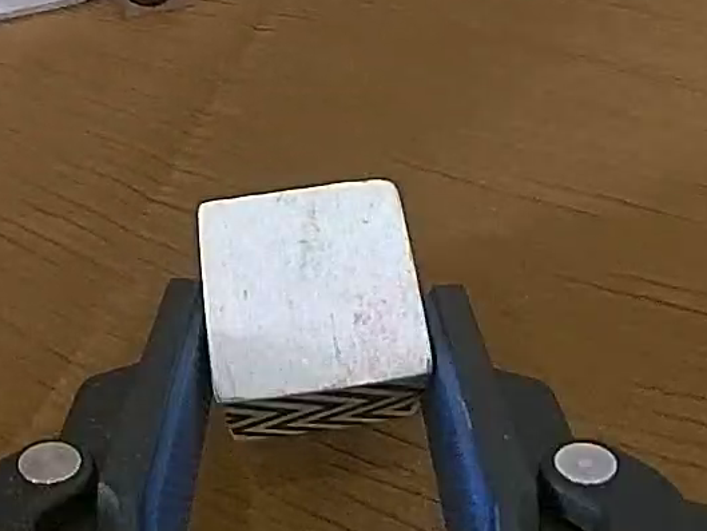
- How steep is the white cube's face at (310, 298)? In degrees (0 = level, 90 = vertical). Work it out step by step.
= Normal (right, down, forward): x=-0.01, y=-0.36, z=-0.93
Up: x=-0.14, y=-0.51, z=-0.85
Result: 12 degrees
